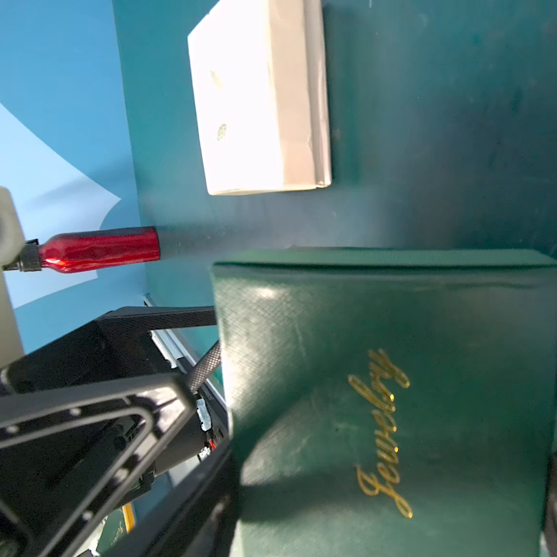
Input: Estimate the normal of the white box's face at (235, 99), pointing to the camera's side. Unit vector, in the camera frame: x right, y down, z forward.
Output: [-0.84, 0.19, -0.51]
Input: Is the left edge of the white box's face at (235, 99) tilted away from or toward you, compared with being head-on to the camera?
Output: away
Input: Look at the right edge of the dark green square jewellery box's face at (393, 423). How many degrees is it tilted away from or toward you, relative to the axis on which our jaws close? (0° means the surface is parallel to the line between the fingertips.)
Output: 4 deg toward
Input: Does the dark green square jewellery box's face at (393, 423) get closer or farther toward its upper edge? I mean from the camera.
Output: closer
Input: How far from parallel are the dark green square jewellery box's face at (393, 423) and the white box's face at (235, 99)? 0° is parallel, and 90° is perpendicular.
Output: 37 deg
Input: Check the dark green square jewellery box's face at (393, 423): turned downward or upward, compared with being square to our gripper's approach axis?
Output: up
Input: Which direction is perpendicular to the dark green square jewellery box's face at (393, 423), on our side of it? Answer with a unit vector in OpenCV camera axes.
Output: [-0.36, 0.18, -0.91]
